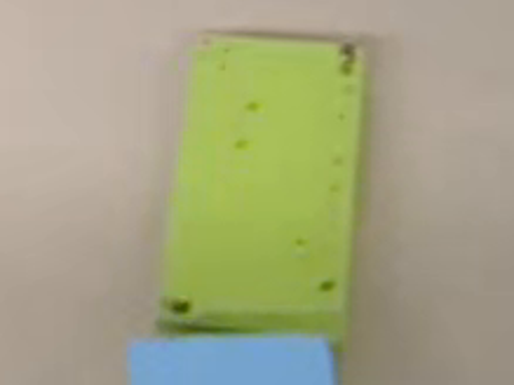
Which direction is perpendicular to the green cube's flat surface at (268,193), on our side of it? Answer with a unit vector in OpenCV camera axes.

x=-0.02, y=-0.56, z=-0.83

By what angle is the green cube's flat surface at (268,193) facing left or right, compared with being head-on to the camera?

1 degree left

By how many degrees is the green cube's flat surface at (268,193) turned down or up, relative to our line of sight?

34 degrees up

